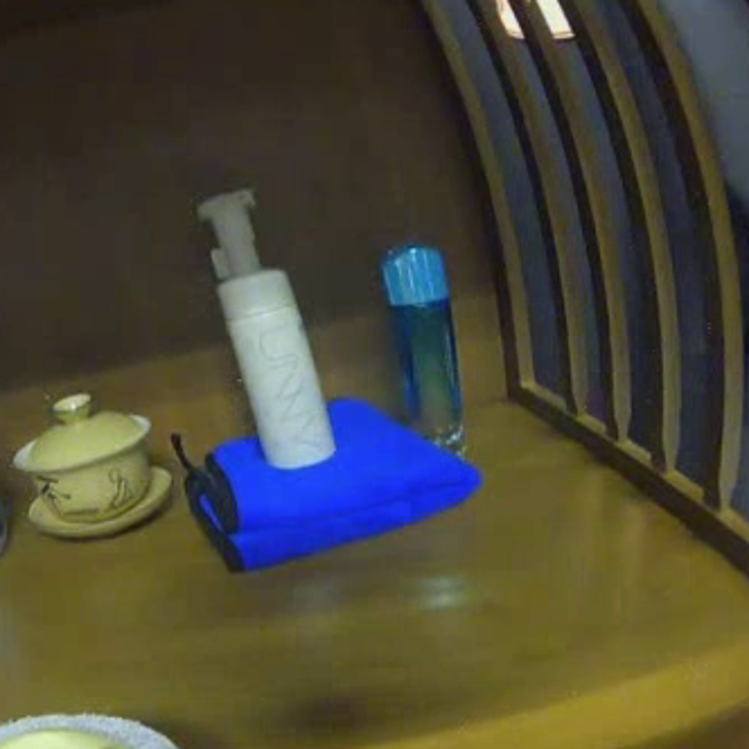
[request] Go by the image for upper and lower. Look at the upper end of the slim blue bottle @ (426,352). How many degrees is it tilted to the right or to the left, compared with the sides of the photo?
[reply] to the left by 12 degrees
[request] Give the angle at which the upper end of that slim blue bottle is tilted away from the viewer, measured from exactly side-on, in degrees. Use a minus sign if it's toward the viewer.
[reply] -22
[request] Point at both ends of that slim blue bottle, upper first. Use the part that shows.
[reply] (400,245) and (445,460)
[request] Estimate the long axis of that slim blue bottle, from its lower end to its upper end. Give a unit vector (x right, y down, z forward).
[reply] (-0.18, -0.91, -0.38)
